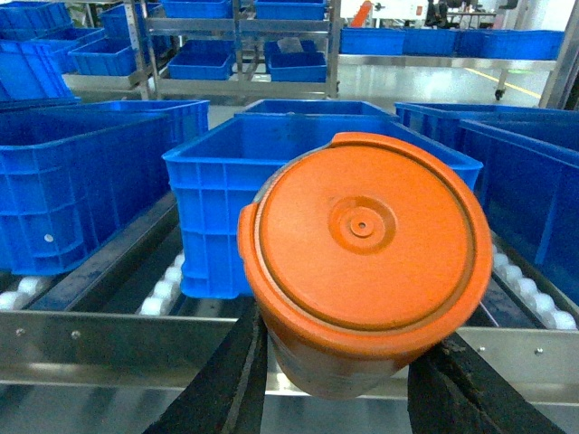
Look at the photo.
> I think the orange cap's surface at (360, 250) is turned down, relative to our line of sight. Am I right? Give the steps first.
Normal (right, down, forward): x=0.00, y=-0.38, z=-0.93
Result: nope
